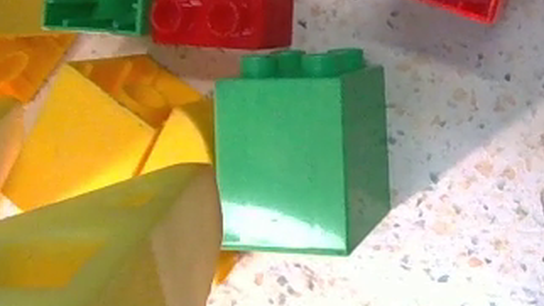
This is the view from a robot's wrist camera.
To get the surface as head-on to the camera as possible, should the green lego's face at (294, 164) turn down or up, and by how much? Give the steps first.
Normal (right, down, forward): (-0.44, 0.19, -0.88)
Result: turn it up by 13 deg
